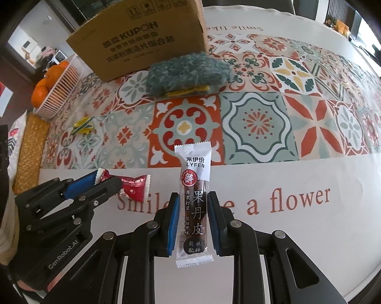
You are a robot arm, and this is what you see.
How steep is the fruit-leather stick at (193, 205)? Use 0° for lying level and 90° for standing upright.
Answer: 1°
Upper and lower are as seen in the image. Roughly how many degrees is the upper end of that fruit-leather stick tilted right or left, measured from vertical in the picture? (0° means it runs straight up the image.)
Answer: 2° right
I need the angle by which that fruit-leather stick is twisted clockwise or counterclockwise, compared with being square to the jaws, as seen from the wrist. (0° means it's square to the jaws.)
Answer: 3° clockwise
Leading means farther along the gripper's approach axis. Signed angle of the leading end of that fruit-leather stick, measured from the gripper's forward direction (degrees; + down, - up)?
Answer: -61
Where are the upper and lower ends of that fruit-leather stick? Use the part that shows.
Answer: (196, 141) and (190, 268)
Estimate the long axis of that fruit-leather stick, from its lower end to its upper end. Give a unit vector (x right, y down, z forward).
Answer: x=0.05, y=-0.96, z=0.28
